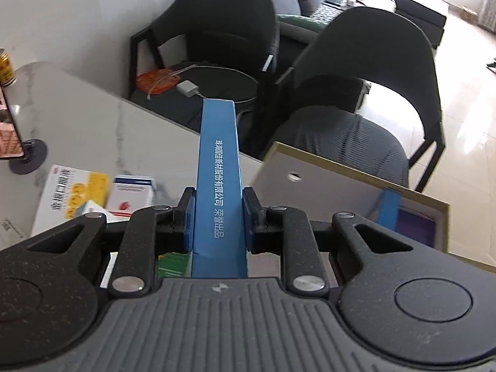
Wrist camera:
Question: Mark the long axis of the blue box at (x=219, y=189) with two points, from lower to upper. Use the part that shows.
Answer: (x=219, y=278) and (x=220, y=99)

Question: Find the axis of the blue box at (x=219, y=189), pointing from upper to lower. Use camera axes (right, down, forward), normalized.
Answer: (0.06, 0.78, -0.63)

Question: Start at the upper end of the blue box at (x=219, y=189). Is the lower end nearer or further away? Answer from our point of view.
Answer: nearer

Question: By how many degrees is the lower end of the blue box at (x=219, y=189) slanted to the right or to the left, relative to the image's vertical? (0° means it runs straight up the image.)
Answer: 0 degrees

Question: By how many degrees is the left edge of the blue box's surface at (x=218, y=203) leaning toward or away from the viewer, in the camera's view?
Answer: 0 degrees

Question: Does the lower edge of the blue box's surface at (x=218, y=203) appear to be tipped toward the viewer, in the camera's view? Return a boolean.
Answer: true

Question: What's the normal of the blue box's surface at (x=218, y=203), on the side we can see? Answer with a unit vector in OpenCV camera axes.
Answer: (0.07, -0.63, -0.77)

